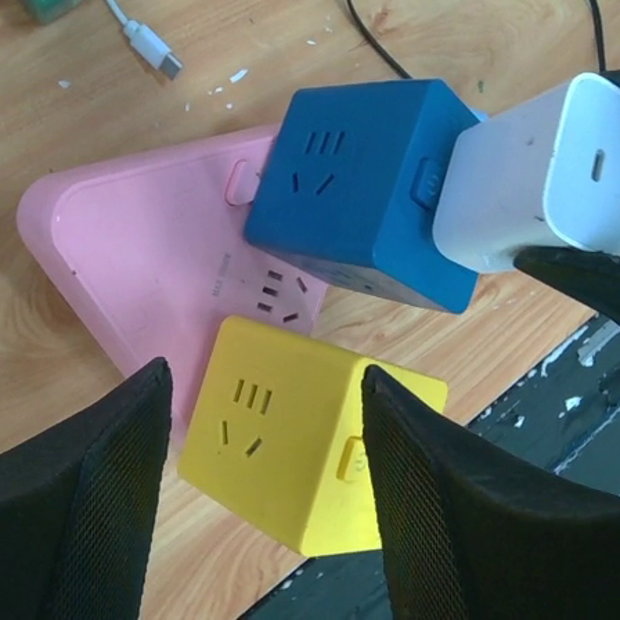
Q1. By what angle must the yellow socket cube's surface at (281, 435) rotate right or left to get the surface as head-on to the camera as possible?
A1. turn it right by 41 deg

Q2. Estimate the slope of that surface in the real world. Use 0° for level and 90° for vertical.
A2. 70 deg

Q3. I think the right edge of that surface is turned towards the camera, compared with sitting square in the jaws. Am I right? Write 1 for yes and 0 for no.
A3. 1

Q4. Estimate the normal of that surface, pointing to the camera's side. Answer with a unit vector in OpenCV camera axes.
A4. x=-0.62, y=-0.17, z=-0.77

